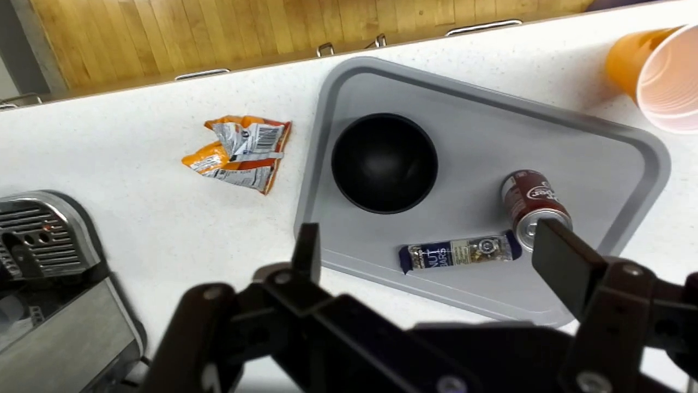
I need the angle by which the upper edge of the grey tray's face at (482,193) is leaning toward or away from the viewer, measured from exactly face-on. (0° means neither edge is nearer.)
toward the viewer by 25°
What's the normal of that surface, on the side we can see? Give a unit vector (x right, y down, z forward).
[-0.19, 0.43, -0.88]
